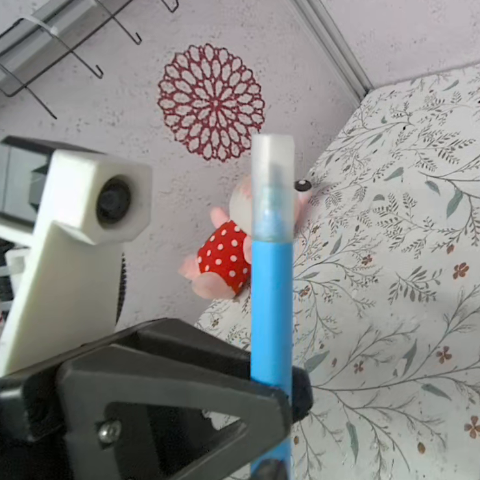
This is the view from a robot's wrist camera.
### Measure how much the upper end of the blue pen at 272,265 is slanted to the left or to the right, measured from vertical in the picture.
1° right

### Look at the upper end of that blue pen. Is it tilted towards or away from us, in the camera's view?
Towards

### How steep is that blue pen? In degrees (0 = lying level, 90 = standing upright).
41°

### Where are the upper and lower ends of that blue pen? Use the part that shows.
275,134 and 269,401

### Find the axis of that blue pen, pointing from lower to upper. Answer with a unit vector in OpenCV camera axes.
(0.01, -0.99, -0.13)

